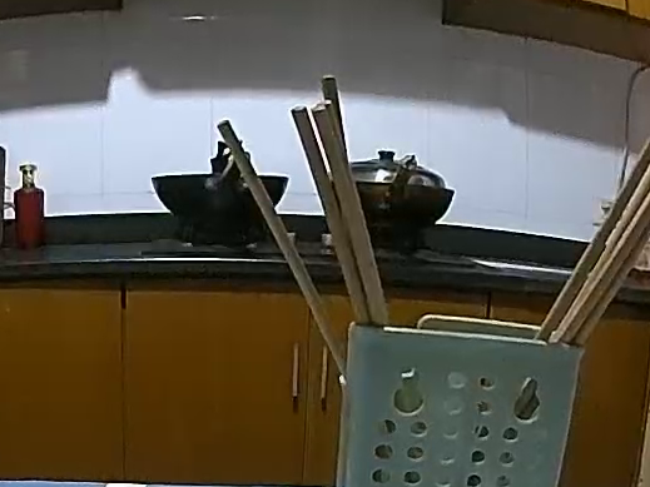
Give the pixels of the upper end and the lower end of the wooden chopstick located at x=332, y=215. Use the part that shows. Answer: x=298, y=106 and x=363, y=325
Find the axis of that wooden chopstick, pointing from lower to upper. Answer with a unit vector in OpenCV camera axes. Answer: (-0.25, -0.90, -0.35)
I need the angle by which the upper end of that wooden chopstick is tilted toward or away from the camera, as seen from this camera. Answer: 19 degrees toward the camera
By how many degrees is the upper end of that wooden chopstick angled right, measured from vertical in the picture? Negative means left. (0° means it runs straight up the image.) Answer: -16
